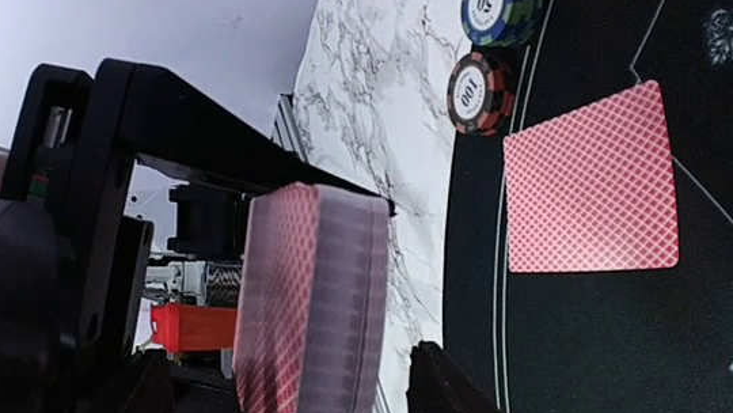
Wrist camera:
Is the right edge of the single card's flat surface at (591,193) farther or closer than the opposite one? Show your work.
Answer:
Normal (right, down, forward): x=-0.91, y=-0.04, z=-0.42
Result: Closer
